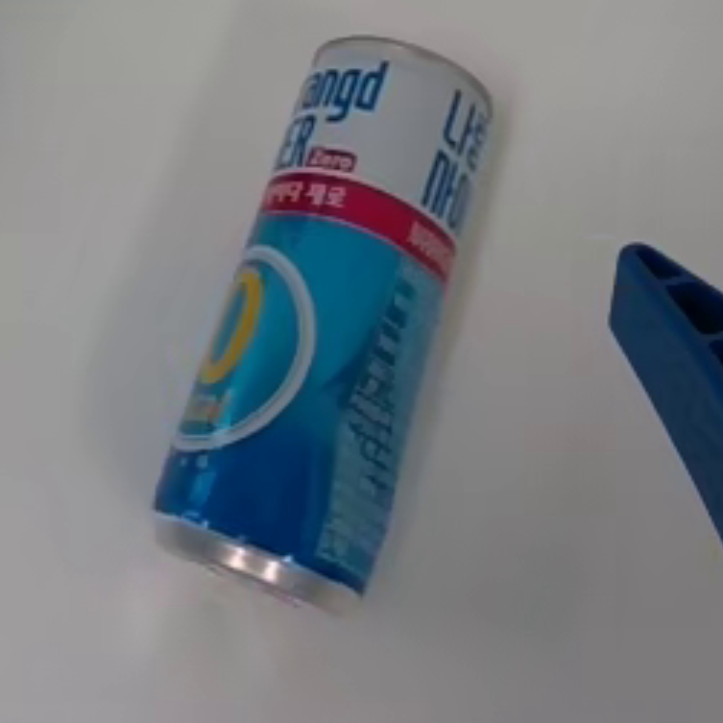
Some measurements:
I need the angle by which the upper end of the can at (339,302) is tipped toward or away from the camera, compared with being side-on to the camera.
away by 15°

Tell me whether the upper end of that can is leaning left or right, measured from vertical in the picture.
right

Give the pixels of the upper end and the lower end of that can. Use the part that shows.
(415,45) and (254,584)

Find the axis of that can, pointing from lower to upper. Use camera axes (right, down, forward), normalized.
[0.29, -0.94, 0.20]

